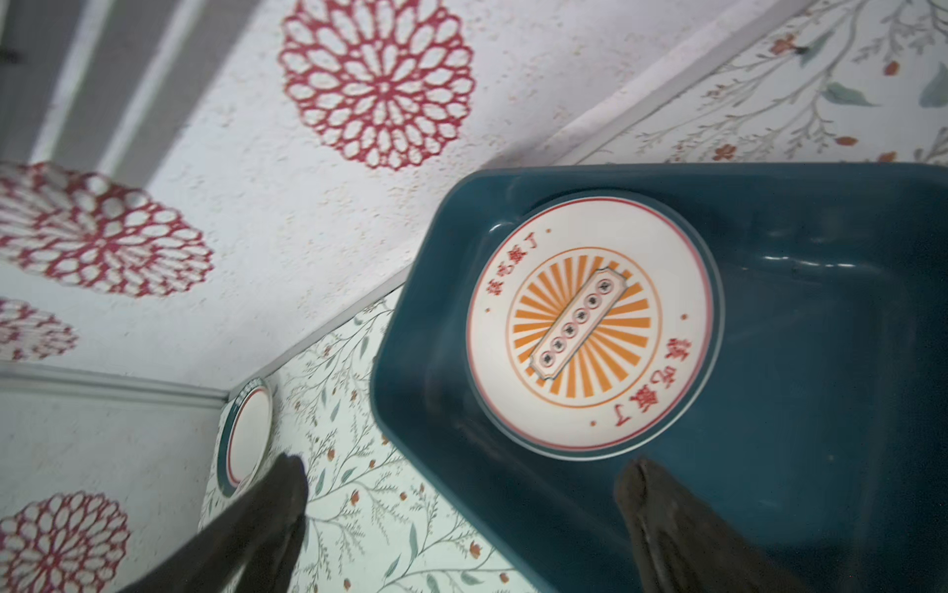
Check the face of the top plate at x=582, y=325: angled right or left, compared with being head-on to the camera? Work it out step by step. Normal (right, down, forward): x=-0.58, y=-0.34, z=-0.74
Result: left
